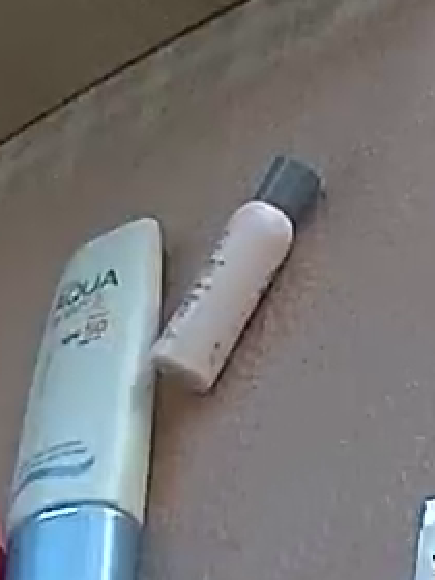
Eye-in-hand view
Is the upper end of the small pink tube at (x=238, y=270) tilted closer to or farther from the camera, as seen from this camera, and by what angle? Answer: Farther by 18 degrees.
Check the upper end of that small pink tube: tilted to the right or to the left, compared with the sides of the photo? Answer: Right.
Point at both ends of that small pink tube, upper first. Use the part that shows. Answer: (x=303, y=163) and (x=176, y=380)
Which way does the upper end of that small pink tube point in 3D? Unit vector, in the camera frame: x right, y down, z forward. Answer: [0.48, -0.83, 0.28]
